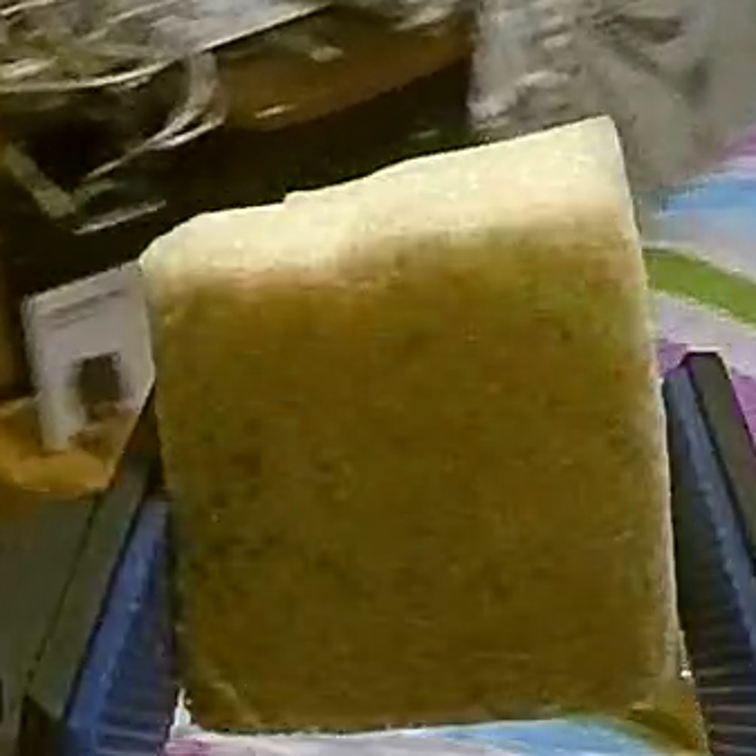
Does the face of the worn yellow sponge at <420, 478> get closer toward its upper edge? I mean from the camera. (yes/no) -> yes
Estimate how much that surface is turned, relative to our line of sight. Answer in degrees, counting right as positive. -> -7
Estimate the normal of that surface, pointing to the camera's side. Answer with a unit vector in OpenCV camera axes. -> (-0.16, 0.08, -0.98)
